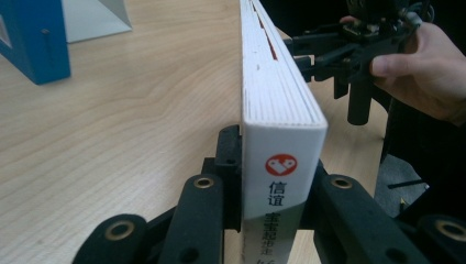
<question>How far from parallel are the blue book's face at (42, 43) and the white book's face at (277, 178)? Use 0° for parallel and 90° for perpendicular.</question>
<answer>59°</answer>
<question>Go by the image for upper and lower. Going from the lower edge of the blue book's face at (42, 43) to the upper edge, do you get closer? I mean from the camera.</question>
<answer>yes</answer>
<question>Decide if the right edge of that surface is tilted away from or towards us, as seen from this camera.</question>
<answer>away from us</answer>
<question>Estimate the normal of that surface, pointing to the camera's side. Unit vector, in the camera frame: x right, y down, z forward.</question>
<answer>[0.72, 0.67, -0.18]</answer>
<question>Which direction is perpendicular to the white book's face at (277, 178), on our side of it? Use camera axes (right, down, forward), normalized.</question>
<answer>[-0.02, 0.55, -0.84]</answer>
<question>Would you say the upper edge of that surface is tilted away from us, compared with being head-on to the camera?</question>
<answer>no</answer>
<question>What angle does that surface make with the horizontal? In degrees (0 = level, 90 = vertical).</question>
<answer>75°</answer>
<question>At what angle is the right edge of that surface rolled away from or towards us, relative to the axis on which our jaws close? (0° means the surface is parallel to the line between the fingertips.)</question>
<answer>towards us by 1°</answer>
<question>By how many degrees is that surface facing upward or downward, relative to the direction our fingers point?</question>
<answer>downward by 16°</answer>
